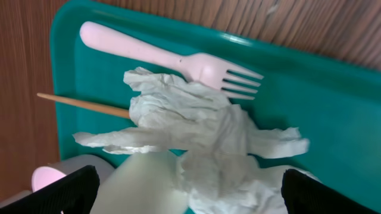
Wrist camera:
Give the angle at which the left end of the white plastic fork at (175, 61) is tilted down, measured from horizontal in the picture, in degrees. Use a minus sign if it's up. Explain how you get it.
Ends: left (79, 31); right (259, 87)
Result: -17
